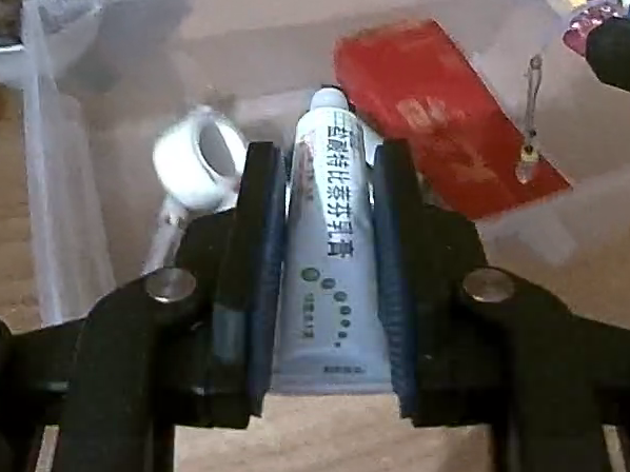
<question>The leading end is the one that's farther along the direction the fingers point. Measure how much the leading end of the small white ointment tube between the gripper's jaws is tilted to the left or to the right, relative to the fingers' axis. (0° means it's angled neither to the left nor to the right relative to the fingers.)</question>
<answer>1° right</answer>
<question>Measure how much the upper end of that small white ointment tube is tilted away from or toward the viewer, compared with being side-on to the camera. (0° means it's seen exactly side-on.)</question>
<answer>45° away</answer>
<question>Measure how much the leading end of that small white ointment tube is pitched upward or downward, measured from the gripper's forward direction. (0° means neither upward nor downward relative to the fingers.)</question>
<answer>11° up</answer>
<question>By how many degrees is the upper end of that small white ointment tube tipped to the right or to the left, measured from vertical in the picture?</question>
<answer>1° right</answer>
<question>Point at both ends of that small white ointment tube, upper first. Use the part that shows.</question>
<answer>335,88 and 329,396</answer>
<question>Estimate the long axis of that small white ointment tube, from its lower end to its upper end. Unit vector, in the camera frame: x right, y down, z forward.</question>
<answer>[0.04, -0.73, 0.68]</answer>
